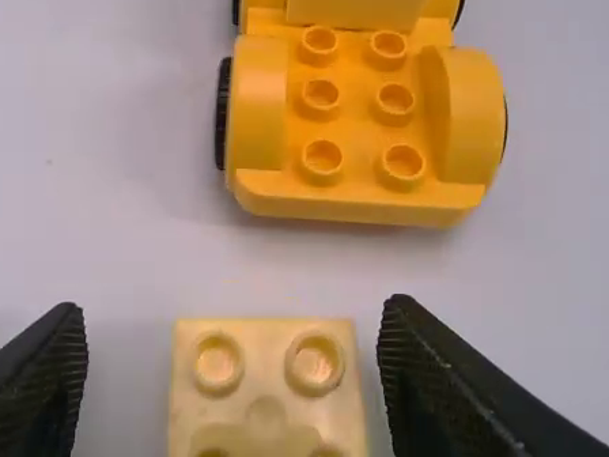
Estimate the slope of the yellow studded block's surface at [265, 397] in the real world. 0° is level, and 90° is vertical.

4°

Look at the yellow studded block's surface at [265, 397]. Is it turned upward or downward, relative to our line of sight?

up

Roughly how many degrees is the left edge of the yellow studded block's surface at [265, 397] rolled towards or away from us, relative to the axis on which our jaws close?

4° towards

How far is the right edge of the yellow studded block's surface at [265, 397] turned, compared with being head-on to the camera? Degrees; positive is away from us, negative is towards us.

6

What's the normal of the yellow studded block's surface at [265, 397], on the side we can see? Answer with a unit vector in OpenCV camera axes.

x=0.17, y=-0.44, z=-0.88

